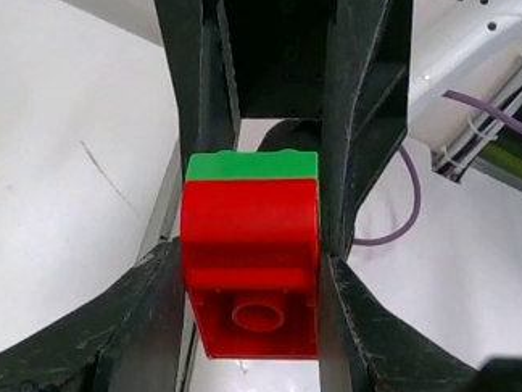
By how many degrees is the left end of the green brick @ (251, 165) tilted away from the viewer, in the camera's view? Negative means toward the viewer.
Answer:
6
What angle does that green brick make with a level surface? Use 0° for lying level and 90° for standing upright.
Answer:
30 degrees
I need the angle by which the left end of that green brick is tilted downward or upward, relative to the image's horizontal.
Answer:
2 degrees downward
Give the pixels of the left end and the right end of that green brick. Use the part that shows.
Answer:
(185, 167) and (317, 164)
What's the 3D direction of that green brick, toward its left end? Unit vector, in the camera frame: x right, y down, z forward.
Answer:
[-1.00, 0.02, 0.09]
